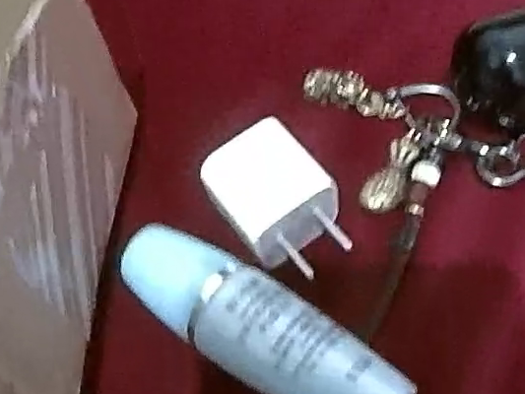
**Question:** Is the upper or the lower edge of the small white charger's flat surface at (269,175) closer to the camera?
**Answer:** Lower

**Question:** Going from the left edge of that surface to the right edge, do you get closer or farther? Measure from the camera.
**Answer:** Closer

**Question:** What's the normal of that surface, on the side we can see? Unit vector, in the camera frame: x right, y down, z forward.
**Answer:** [-0.17, -0.46, -0.87]

